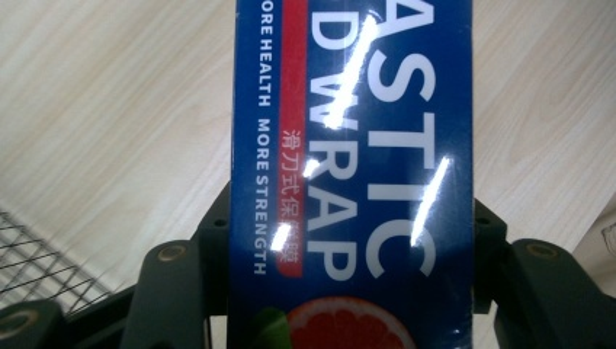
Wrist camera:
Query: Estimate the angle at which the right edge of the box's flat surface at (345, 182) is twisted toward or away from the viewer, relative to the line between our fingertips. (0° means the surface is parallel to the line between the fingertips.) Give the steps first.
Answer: Normal (right, down, forward): [-0.01, -0.04, -1.00]
Line between the fingertips: [1.00, 0.01, 0.00]
Result: toward by 1°
